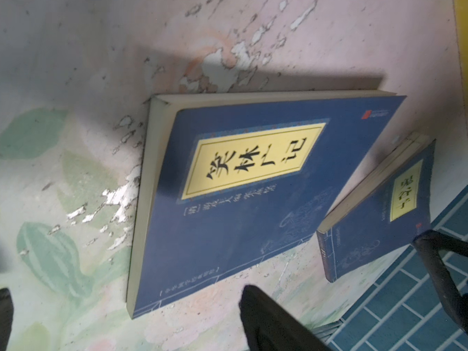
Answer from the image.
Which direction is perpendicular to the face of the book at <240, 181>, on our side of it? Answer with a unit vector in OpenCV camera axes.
(0.69, 0.52, -0.51)
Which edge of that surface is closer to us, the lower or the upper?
upper
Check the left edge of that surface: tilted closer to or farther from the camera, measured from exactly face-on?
closer
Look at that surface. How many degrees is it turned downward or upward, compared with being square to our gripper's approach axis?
5° down
